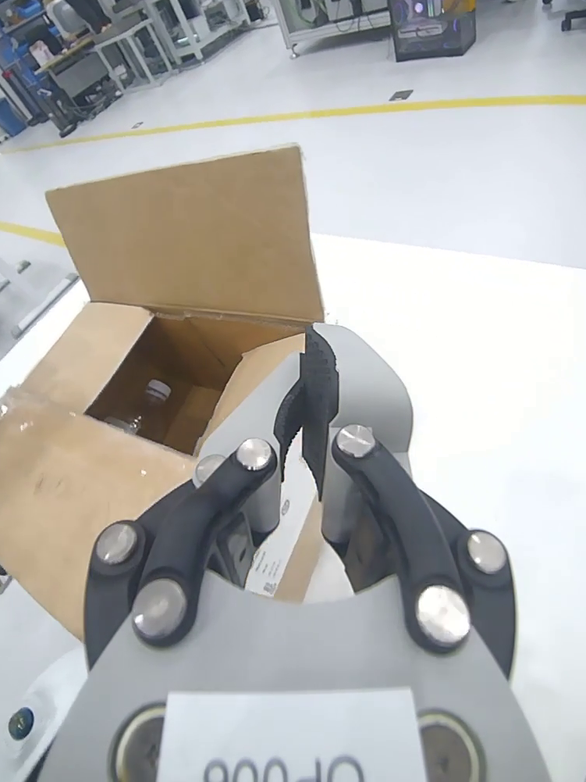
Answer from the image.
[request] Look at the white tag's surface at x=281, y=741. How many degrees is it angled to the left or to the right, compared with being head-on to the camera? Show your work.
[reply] Normal (right, down, forward): [-0.02, -0.70, -0.71]
Result: Left by 2°
